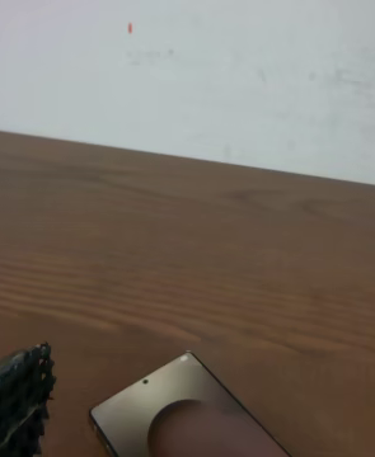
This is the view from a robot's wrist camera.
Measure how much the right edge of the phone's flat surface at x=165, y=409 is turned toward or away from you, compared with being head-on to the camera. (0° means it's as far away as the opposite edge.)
0 deg
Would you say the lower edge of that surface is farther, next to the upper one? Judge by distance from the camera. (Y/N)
N
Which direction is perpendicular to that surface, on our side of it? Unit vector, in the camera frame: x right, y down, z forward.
x=0.06, y=-0.81, z=-0.59
